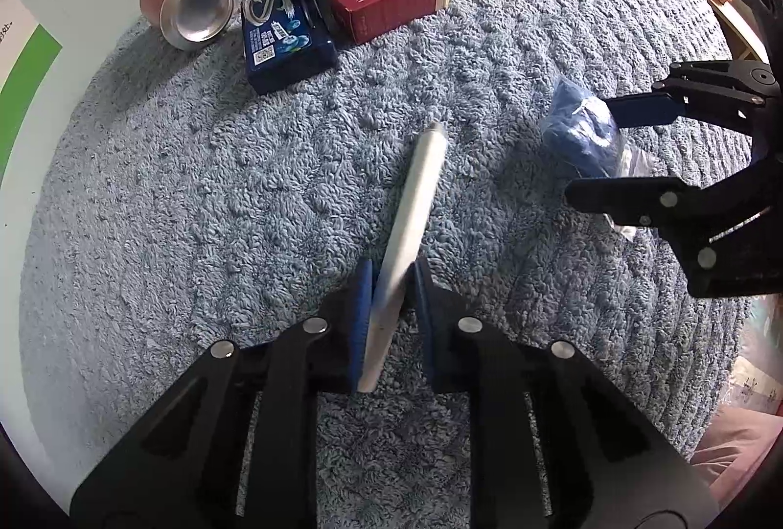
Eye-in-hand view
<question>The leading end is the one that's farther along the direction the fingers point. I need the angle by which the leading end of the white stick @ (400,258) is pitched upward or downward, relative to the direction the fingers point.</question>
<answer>62 deg up.</answer>
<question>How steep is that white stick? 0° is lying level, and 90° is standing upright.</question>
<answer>1 deg.</answer>
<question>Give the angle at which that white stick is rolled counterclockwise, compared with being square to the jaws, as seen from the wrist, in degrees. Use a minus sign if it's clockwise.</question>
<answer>-17</answer>
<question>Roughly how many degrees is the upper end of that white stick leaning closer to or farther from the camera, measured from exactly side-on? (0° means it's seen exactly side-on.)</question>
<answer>3 deg farther.</answer>
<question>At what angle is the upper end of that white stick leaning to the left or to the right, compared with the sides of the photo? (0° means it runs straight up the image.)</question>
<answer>15 deg right.</answer>
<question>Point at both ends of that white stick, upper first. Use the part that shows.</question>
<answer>(436,121) and (361,392)</answer>
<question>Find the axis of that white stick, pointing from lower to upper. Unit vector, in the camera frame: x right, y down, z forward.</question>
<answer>[0.27, -0.96, 0.02]</answer>
